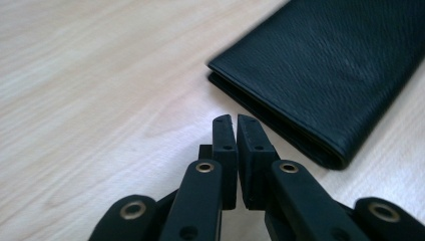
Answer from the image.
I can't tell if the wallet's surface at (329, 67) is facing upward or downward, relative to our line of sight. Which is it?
upward

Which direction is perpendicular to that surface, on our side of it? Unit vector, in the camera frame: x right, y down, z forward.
[-0.04, -0.50, -0.87]

